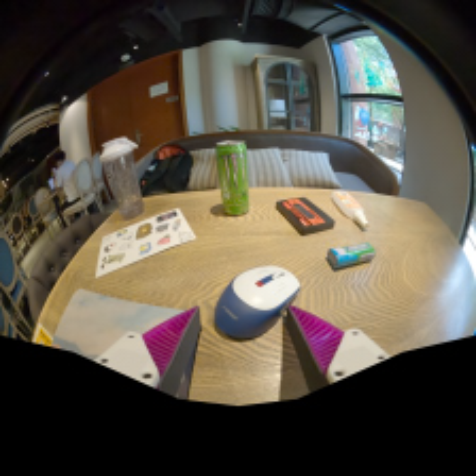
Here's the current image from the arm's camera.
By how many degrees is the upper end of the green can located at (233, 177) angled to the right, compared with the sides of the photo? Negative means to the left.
-6

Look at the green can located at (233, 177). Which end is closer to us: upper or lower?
upper

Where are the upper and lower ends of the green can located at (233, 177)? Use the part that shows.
(229, 141) and (237, 214)

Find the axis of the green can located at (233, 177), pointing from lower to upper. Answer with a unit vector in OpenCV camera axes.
x=-0.09, y=-0.80, z=-0.59

